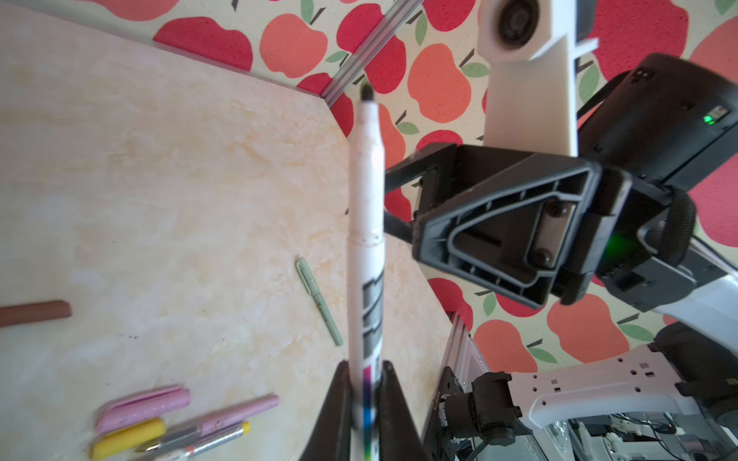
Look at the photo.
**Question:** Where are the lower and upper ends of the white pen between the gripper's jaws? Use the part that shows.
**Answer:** x=364, y=460 and x=366, y=84

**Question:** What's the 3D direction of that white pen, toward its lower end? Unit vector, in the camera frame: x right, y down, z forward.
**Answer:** [-0.01, 0.95, 0.32]

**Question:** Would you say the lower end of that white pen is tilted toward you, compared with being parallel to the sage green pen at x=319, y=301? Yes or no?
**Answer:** no

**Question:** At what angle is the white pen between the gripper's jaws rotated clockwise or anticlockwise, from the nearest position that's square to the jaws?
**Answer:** 0°

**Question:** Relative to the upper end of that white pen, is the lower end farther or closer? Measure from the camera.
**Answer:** farther

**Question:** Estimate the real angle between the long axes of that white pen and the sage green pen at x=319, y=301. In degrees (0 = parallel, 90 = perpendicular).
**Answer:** 36°

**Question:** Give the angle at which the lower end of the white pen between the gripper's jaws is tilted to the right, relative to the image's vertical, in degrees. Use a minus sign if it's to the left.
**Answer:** 0

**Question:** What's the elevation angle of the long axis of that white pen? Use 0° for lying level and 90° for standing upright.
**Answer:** 37°

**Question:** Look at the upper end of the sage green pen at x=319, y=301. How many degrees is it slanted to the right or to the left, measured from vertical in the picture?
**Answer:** left by 27°

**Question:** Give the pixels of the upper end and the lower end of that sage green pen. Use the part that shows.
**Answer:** x=298, y=259 and x=341, y=345

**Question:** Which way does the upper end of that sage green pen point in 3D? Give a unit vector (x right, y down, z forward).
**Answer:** [-0.49, -0.87, 0.04]

